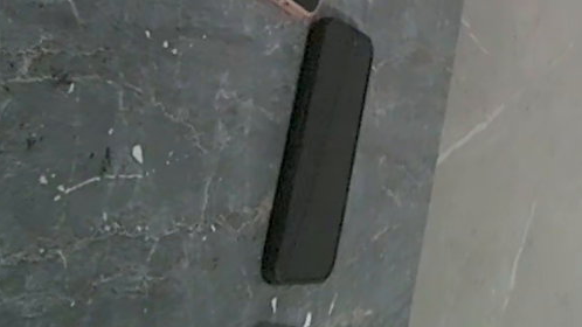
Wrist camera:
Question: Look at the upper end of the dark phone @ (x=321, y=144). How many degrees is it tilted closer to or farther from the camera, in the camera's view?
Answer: 3 degrees farther

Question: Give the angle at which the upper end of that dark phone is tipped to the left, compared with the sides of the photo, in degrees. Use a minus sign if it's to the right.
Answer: -10

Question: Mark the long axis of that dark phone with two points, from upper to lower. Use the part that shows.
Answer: (x=342, y=18) and (x=297, y=283)

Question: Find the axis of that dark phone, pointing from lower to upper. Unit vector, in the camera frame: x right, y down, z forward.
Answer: x=0.11, y=-0.99, z=0.04

